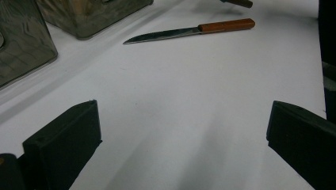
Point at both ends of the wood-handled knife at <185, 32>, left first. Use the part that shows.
<123, 41> and <254, 22>
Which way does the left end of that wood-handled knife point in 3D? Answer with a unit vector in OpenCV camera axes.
(-0.94, 0.23, -0.27)
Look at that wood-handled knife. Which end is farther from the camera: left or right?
right
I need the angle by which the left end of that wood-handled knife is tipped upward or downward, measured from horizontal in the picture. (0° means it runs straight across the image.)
down by 8 deg
